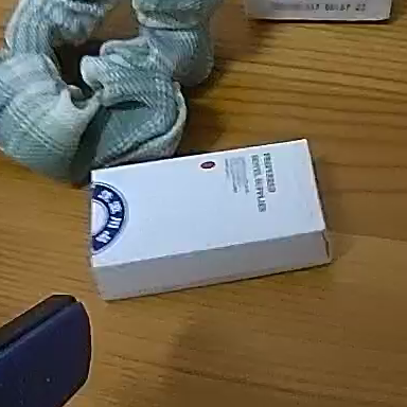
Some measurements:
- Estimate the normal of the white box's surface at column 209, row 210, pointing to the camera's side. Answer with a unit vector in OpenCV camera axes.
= (-0.17, -0.56, -0.81)
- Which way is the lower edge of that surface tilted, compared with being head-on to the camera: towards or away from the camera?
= Towards the camera
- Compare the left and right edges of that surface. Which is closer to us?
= The right edge
